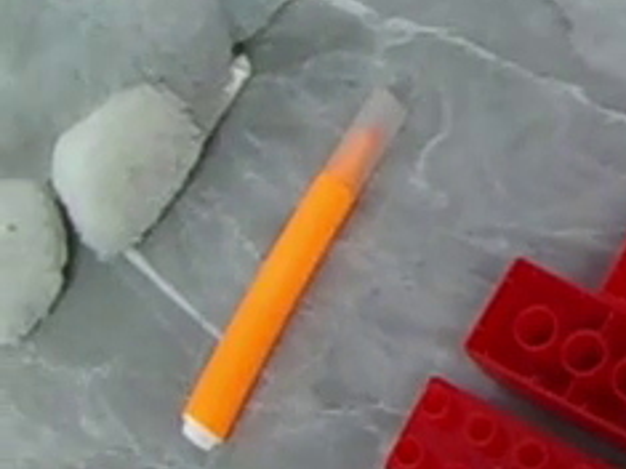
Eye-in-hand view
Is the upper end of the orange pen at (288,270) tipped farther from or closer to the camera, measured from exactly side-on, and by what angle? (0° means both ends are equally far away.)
Farther by 10°.
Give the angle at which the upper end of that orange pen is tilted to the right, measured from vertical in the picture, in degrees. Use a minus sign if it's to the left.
30
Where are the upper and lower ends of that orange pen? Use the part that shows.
(396,98) and (195,445)
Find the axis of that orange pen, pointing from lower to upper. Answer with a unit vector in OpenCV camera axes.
(0.56, -0.80, 0.21)
